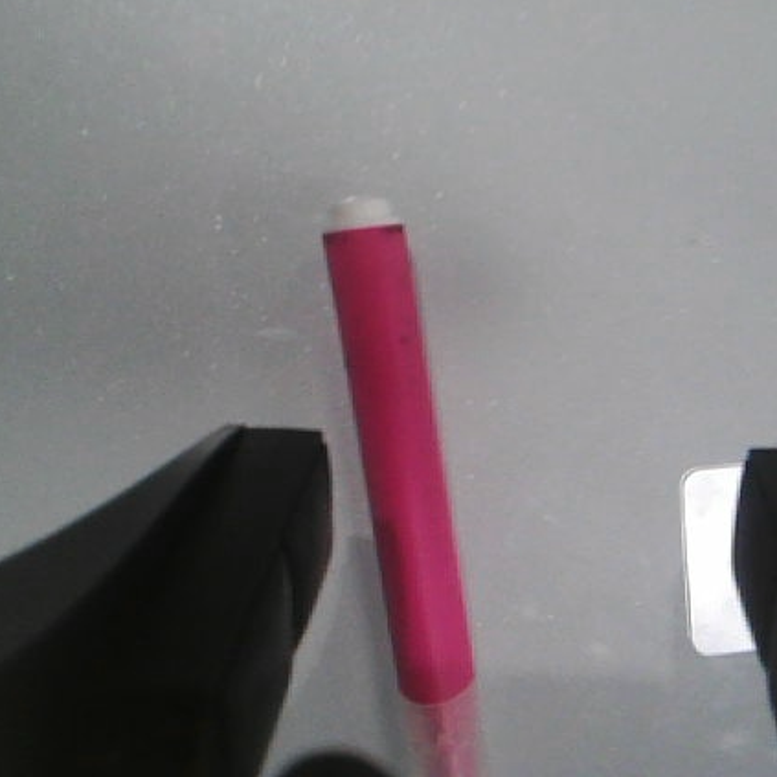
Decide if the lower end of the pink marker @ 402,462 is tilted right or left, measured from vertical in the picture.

right

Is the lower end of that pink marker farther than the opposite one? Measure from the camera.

yes

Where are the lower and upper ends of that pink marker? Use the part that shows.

448,756 and 359,198

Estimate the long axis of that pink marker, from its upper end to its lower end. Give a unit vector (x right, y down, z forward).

x=0.17, y=0.98, z=0.13

